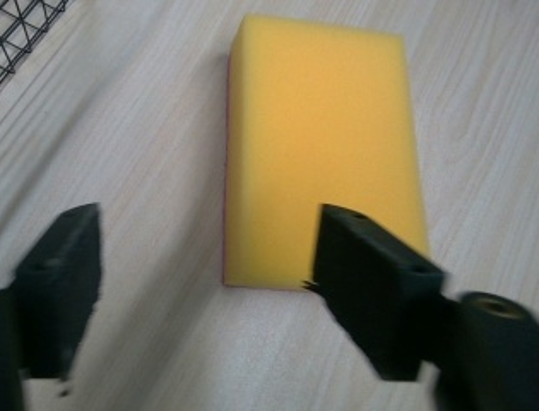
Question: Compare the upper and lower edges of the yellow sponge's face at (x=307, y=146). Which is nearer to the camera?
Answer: Lower.

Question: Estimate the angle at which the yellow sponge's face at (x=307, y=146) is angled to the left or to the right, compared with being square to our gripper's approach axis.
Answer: 7 degrees right.

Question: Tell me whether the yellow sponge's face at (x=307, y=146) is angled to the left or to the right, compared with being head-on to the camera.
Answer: Right.

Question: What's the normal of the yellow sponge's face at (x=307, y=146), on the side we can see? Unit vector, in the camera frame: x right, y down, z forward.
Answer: x=0.35, y=-0.21, z=-0.92

